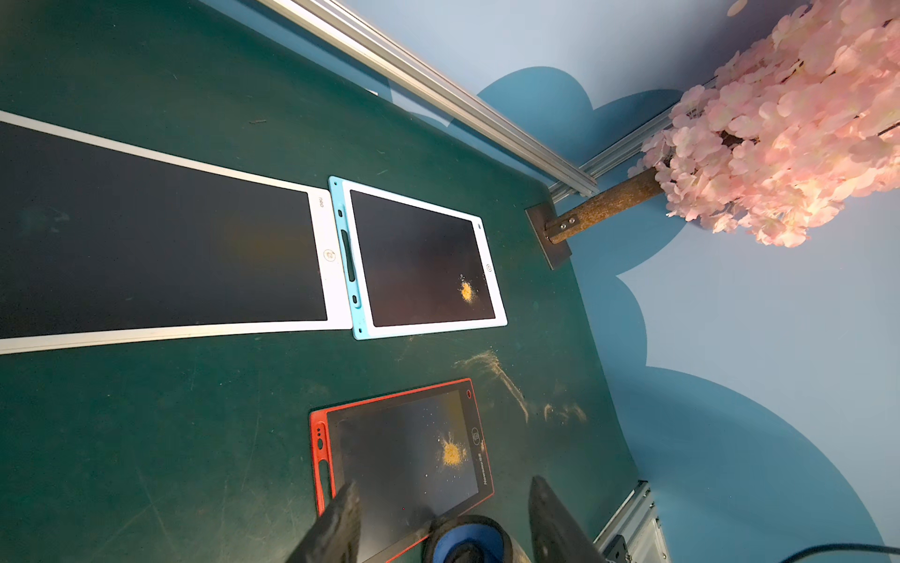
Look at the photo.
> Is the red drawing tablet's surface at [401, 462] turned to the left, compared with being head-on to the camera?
no
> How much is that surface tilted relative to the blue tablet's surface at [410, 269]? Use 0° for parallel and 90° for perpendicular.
0 degrees
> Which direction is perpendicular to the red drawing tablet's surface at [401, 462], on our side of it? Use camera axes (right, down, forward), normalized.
x=0.67, y=-0.32, z=-0.67
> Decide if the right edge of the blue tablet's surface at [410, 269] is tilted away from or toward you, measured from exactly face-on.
away
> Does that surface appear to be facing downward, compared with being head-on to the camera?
no
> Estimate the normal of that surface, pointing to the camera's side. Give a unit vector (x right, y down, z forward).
x=0.67, y=-0.32, z=-0.67
